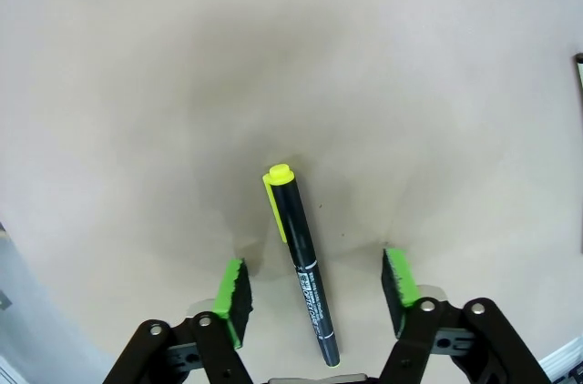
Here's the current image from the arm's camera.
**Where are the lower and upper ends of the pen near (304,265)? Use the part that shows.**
(335,365) and (274,165)

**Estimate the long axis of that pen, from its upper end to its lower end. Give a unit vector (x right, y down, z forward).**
(0.25, 0.88, 0.40)

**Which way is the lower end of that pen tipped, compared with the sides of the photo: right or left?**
Right.

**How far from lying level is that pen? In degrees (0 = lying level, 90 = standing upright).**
1°.

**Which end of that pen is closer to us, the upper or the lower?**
The upper end.

